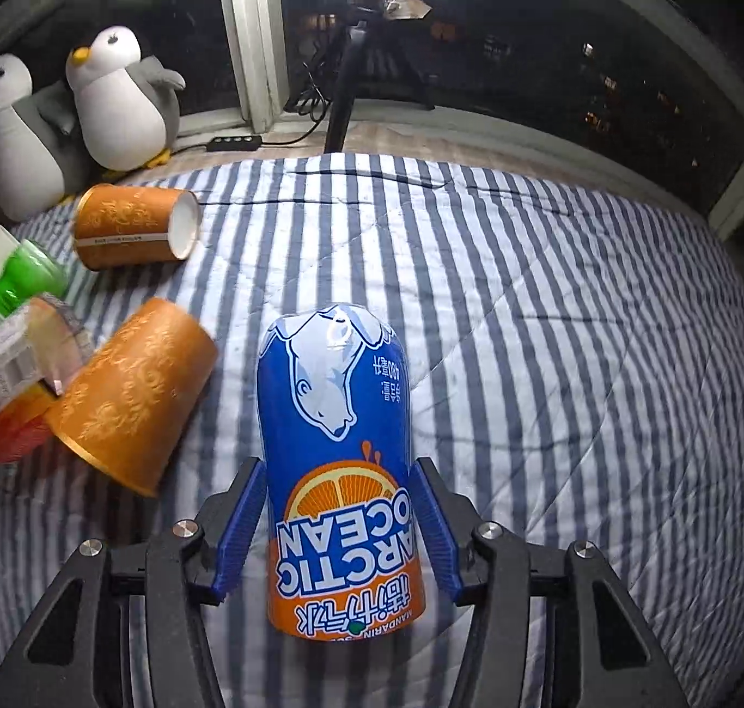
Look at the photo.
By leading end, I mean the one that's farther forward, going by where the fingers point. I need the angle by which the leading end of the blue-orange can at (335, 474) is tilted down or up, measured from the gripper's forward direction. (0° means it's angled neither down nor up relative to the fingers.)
up by 56°

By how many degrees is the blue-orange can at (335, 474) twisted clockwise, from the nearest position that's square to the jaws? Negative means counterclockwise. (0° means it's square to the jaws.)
-5

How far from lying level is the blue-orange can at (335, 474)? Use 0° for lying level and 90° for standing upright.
3°

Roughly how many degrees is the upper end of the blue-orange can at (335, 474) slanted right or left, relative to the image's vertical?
left by 4°

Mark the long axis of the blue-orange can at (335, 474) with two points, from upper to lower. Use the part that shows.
(323, 305) and (348, 639)

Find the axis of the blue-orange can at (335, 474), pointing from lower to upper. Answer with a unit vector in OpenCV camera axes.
x=-0.11, y=-0.92, z=0.39

